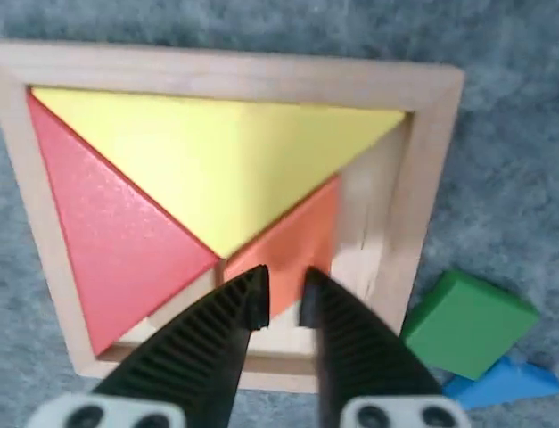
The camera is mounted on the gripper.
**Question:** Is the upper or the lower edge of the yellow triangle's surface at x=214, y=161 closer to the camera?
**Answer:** upper

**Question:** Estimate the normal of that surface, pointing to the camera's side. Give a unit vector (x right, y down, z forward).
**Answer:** x=-0.05, y=0.47, z=-0.88

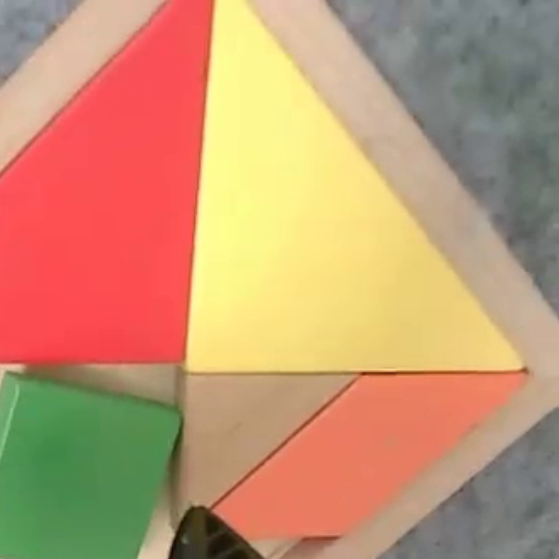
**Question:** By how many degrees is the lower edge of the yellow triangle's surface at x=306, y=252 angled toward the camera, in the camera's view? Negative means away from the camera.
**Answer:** -5

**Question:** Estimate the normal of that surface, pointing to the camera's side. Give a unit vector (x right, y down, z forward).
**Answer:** x=0.37, y=0.11, z=-0.92

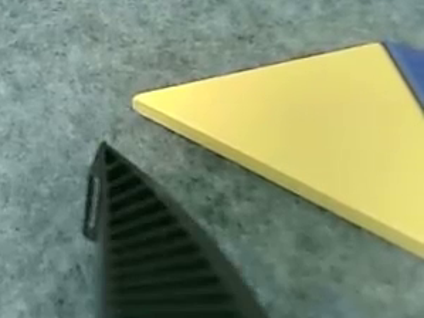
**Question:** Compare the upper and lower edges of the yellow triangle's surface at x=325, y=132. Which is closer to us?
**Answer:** lower

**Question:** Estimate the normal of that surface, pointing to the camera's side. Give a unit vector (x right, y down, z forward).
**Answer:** x=0.11, y=-0.42, z=-0.90

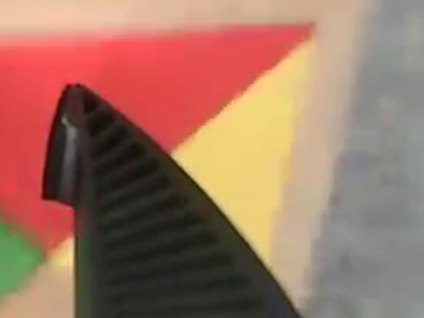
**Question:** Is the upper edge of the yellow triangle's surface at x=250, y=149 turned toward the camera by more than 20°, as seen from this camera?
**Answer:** yes

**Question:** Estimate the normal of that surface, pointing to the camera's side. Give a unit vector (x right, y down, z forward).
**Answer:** x=0.34, y=0.59, z=-0.73

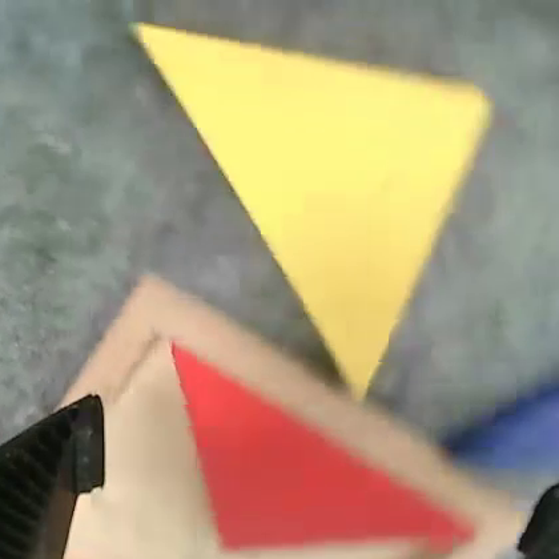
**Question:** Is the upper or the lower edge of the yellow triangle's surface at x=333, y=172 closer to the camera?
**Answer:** upper

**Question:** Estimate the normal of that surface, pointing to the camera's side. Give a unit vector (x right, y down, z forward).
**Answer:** x=0.06, y=0.40, z=-0.91

